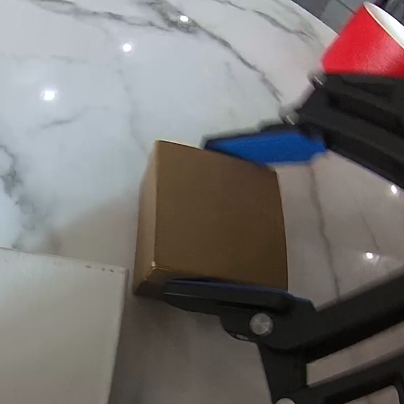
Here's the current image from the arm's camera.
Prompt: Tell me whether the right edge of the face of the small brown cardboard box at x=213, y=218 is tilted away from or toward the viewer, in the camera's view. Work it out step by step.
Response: Normal (right, down, forward): (0.31, -0.46, -0.83)
Result: Away.

